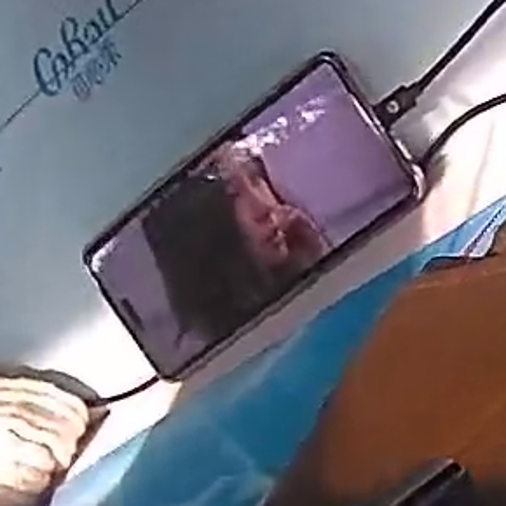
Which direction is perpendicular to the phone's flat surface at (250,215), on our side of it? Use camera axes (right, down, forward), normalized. [-0.40, 0.21, -0.89]
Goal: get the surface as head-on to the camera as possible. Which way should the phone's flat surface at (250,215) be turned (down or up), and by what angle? Turn it 12° up.
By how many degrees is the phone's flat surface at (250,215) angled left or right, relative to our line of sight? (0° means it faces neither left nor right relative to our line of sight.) 24° left.
